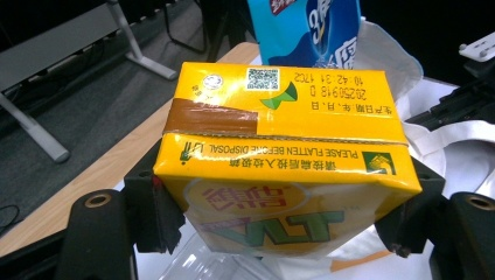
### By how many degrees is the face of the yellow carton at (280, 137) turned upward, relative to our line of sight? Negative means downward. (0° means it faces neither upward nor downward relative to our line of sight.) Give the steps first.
Normal (right, down, forward): [-0.01, -0.49, -0.87]
Result: 30

